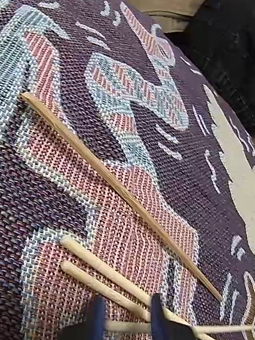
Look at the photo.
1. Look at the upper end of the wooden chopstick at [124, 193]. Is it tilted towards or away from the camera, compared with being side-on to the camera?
Towards.
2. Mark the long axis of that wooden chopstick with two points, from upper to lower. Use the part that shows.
[24, 91] and [221, 299]
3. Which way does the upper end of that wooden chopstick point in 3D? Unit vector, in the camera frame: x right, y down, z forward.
(-0.64, -0.71, -0.29)
